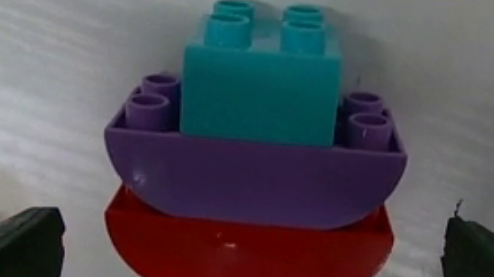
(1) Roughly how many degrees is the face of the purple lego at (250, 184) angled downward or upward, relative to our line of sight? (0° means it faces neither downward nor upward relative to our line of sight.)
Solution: down by 24°
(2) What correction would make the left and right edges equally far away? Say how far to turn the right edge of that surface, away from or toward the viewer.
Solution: turn it away from the viewer by 5°
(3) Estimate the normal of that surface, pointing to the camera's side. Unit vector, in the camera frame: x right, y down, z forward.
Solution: [-0.08, 0.35, -0.93]
